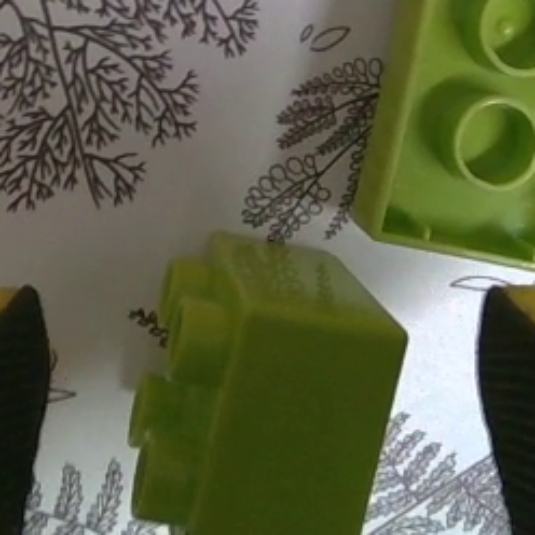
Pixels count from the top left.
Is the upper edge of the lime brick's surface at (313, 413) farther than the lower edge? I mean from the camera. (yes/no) no
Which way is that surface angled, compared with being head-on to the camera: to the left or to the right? right
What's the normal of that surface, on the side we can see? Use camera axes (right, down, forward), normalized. [0.16, 0.33, -0.93]
